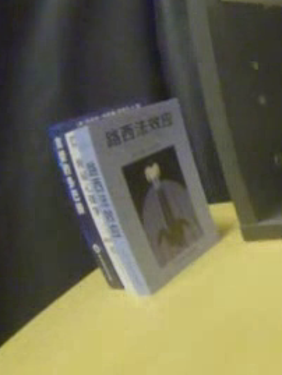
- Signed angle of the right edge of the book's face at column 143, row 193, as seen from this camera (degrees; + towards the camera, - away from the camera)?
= -38
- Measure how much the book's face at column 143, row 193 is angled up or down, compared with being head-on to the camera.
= up by 3 degrees
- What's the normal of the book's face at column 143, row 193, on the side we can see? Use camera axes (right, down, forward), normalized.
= (0.61, -0.05, -0.79)
